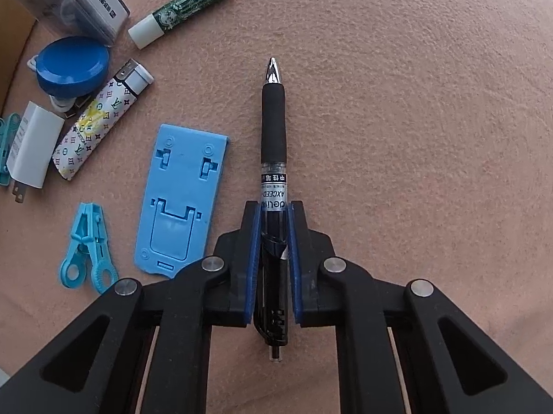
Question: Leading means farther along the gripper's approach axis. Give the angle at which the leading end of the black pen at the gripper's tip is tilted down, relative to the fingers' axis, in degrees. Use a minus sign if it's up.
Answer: -50

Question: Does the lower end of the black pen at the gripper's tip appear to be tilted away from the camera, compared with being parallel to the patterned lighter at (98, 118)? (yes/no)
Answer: No.

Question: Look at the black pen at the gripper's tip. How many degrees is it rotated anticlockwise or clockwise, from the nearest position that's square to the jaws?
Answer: 0 degrees.

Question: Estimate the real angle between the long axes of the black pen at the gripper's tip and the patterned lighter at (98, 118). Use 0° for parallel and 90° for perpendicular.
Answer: 42 degrees.

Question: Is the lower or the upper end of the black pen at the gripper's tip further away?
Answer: Upper.

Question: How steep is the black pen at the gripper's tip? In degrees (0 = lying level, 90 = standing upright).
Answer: 10 degrees.

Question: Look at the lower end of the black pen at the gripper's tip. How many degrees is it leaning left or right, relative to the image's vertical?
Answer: 0 degrees.

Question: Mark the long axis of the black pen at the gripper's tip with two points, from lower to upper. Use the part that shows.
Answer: (274, 361) and (272, 57)

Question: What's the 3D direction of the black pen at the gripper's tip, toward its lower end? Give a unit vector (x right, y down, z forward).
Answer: [0.01, 0.98, -0.18]

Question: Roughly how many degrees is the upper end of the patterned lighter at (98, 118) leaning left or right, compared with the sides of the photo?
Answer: Right by 38 degrees.

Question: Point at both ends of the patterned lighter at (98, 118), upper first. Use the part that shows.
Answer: (143, 66) and (58, 173)

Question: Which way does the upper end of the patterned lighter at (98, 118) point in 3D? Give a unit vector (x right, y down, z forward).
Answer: [0.65, -0.76, -0.02]

